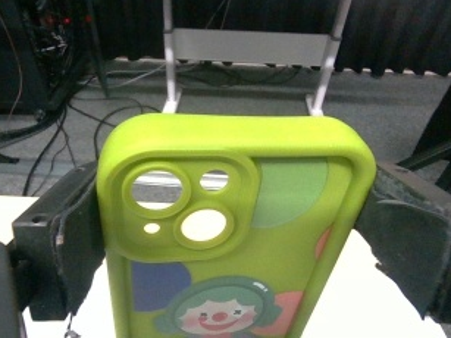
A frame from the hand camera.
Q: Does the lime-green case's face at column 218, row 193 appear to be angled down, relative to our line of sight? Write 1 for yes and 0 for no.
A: 1
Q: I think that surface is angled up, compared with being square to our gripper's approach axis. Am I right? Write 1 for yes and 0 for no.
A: 0
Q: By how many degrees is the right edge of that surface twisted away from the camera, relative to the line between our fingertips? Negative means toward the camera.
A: 7
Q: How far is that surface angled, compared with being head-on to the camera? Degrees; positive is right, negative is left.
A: 11
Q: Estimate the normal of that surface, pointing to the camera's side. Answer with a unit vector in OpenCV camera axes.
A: x=0.18, y=0.53, z=-0.83
